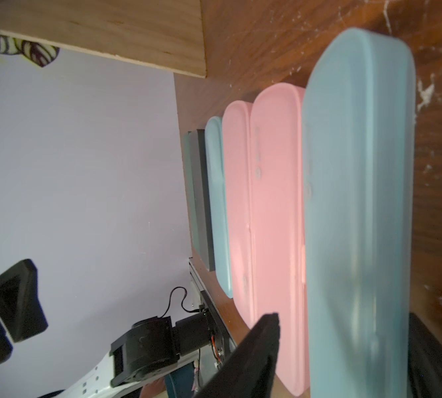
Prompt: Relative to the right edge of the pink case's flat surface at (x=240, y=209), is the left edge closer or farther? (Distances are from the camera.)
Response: Farther

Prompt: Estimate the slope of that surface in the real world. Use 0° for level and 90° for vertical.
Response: 1°

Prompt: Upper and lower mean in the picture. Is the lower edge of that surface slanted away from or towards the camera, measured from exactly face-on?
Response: Away

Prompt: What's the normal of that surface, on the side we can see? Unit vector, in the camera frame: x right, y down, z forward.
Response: [-0.96, 0.09, -0.26]

